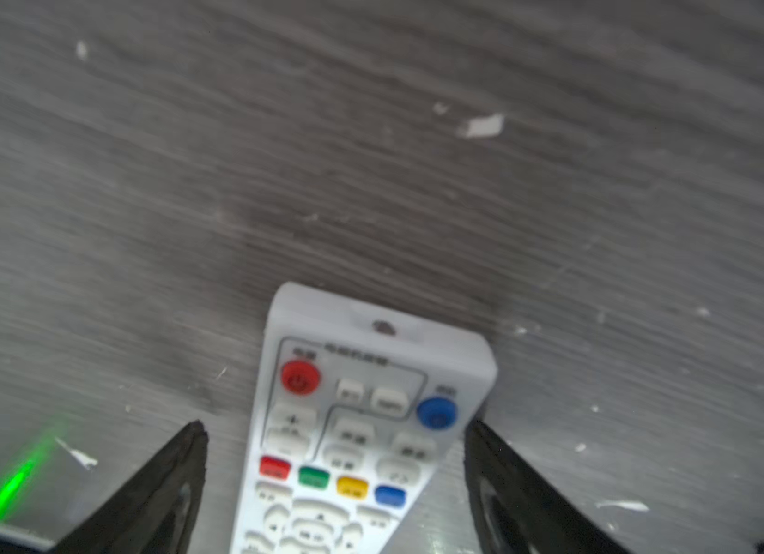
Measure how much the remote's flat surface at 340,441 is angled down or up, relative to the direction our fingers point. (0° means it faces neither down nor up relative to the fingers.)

1 degree down

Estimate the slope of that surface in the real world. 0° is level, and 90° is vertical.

4 degrees

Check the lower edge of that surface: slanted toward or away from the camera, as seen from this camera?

Away from the camera

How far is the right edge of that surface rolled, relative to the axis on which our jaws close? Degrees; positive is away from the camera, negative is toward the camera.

-6

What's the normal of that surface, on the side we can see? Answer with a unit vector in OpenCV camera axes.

[0.05, 0.50, -0.87]

